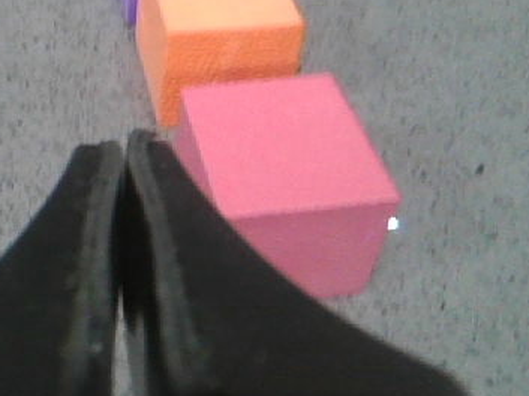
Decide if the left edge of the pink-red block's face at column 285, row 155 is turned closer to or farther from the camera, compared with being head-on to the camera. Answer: Closer
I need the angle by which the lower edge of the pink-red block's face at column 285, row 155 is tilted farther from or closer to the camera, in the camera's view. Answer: Closer by 41 deg
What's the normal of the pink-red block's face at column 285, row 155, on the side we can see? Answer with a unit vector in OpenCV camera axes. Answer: (0.14, -0.61, -0.78)
